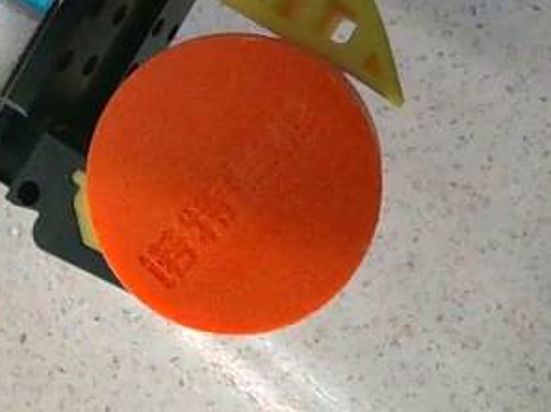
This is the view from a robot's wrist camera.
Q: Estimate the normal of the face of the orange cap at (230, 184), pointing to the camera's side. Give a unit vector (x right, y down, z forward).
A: x=-0.06, y=0.19, z=-0.98
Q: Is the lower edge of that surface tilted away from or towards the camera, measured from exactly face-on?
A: away from the camera
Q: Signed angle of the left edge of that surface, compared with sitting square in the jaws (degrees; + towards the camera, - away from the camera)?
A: -3
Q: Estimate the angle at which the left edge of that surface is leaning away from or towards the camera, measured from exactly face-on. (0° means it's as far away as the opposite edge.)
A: away from the camera by 7°
